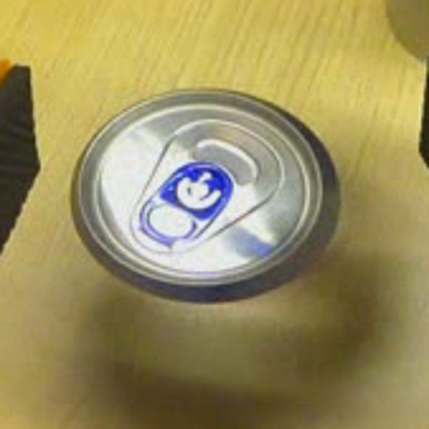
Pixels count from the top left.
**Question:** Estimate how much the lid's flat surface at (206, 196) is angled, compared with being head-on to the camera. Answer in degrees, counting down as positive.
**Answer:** 1

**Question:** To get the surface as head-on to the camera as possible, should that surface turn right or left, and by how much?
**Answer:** Turn it 3 degrees right

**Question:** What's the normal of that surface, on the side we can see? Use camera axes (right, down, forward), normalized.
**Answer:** x=-0.05, y=0.04, z=-1.00

